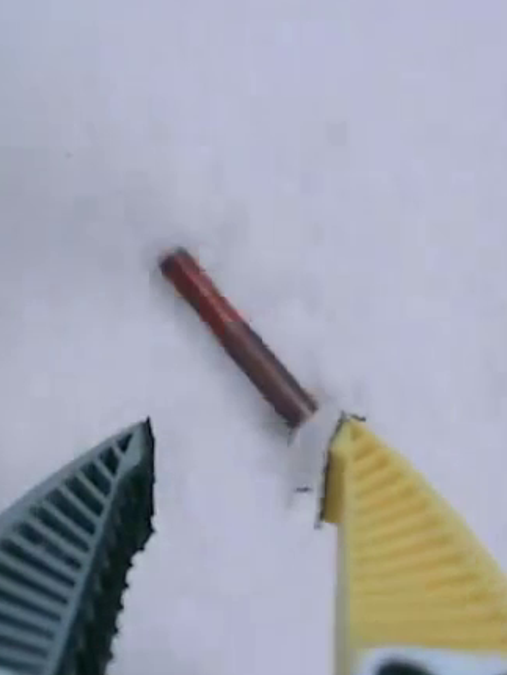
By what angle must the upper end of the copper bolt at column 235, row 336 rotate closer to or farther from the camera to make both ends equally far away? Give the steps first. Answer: Ends: upper column 166, row 254; lower column 306, row 419
Axis, lower to upper (right, down, forward): (-0.65, -0.76, -0.04)
Result: Turn it farther from the camera by 2 degrees
